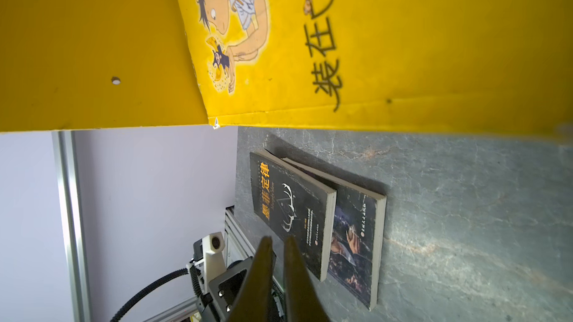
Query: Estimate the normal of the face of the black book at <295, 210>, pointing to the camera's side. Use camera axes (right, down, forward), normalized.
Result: (-0.76, 0.22, -0.61)
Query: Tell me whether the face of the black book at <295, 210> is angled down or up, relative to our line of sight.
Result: Down
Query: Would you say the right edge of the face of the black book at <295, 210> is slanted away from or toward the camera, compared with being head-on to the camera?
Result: Toward
